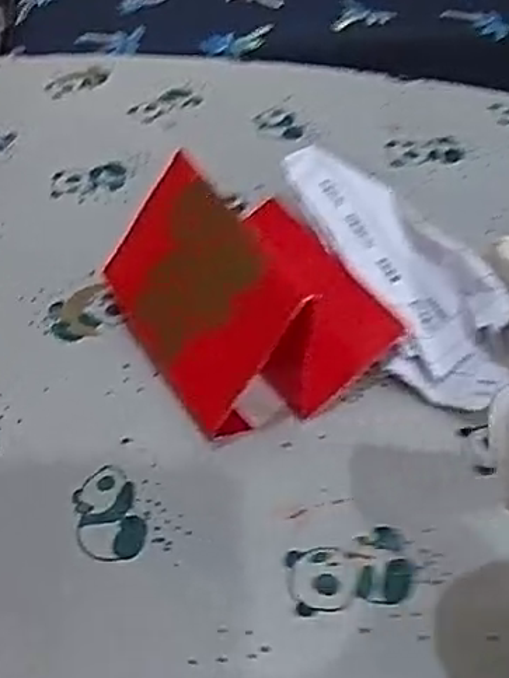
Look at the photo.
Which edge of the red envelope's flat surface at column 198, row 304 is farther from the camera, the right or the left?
the left edge
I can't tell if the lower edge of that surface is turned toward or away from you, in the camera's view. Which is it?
toward me
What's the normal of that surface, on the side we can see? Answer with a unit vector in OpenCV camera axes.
[-0.72, -0.10, -0.69]
